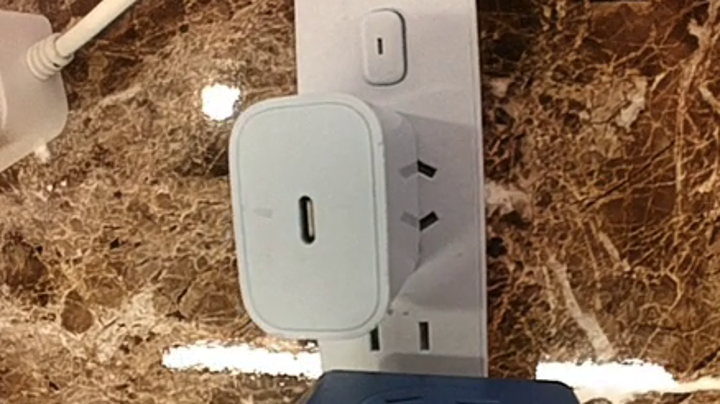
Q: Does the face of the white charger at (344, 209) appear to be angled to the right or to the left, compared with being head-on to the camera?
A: left
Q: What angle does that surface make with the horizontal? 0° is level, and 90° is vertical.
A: 2 degrees
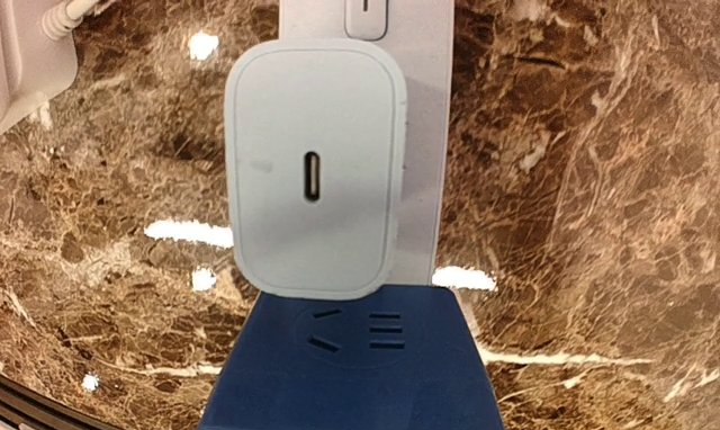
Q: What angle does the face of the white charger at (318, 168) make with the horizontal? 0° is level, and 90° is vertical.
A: 2 degrees
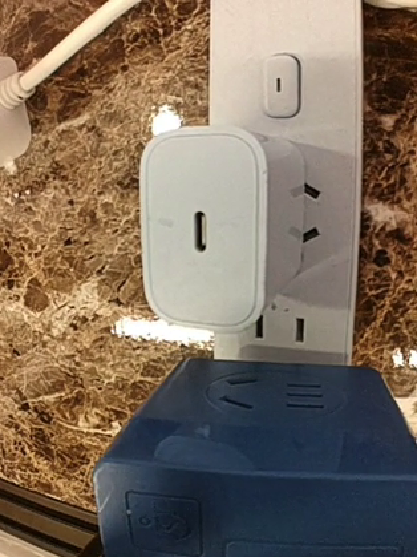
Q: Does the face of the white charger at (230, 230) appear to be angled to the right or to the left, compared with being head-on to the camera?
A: left
